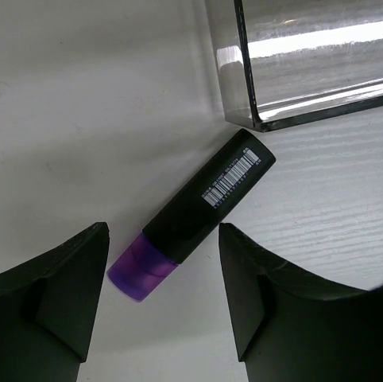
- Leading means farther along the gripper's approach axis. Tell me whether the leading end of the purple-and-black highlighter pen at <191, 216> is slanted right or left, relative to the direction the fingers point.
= Right.
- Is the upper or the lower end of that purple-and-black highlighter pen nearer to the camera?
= The upper end.
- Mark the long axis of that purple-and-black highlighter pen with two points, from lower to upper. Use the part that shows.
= <121, 291> and <260, 142>
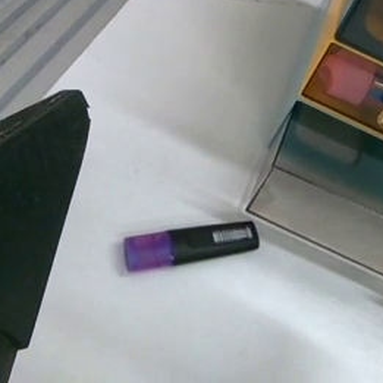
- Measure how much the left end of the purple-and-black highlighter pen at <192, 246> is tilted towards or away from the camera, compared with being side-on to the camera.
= Towards the camera by 20 degrees.
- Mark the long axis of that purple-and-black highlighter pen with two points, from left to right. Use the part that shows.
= <124, 256> and <258, 235>
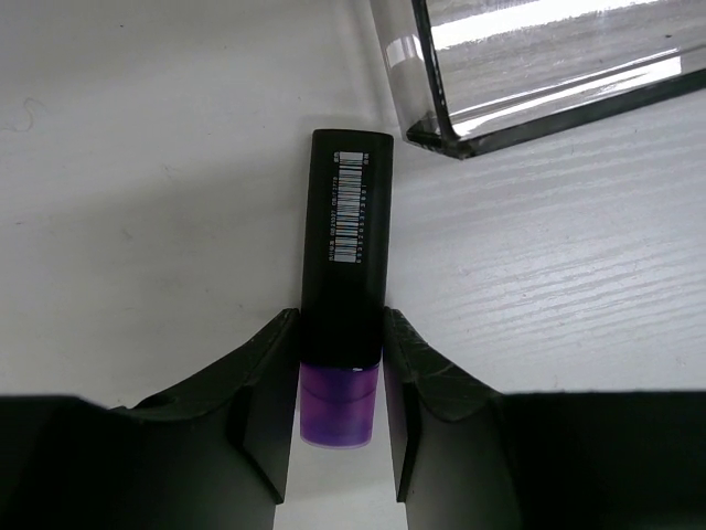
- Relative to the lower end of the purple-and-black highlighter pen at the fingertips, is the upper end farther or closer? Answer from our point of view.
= Closer.
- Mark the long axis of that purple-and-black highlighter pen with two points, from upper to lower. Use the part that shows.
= <356, 130> and <332, 447>
